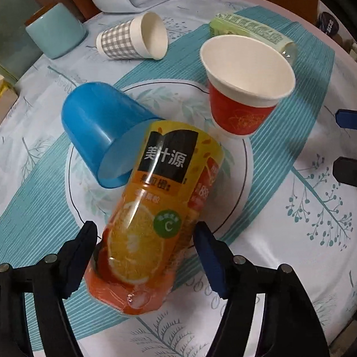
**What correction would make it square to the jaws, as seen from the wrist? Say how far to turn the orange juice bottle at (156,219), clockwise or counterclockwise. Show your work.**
Ends: upper (189,125); lower (118,310)
Axis, lower to upper (right, down, forward): [0.32, -0.93, 0.19]
Fingers: [-0.21, -0.25, 0.95]
Result: turn it 22° counterclockwise

